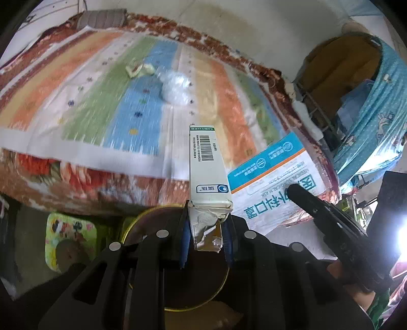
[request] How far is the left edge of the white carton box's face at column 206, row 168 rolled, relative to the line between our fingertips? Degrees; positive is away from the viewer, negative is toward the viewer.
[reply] -2
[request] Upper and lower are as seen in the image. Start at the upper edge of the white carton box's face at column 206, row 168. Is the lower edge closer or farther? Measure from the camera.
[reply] closer
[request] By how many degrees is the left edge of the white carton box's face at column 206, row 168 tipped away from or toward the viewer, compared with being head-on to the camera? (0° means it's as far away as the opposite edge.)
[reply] toward by 4 degrees
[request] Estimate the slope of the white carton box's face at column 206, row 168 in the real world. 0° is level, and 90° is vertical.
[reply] 30 degrees
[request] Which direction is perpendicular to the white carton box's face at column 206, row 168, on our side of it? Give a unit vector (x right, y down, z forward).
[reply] x=0.03, y=-0.77, z=-0.64
